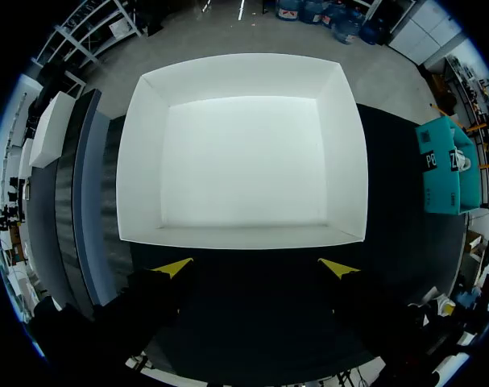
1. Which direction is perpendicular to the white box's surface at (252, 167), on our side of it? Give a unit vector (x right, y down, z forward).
[-0.06, -0.02, -1.00]
